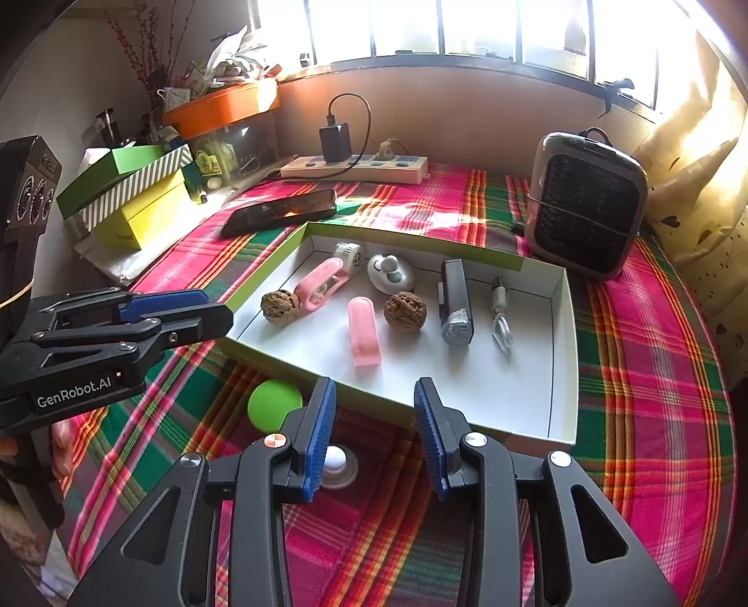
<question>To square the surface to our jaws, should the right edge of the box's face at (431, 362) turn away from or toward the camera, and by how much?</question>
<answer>turn it 5° away from the camera</answer>
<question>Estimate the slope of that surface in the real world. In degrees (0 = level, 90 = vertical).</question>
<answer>1°</answer>
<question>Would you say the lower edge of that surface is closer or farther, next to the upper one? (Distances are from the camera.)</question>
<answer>closer</answer>
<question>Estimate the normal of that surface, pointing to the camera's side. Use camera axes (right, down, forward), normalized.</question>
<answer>[-0.08, -0.69, -0.72]</answer>
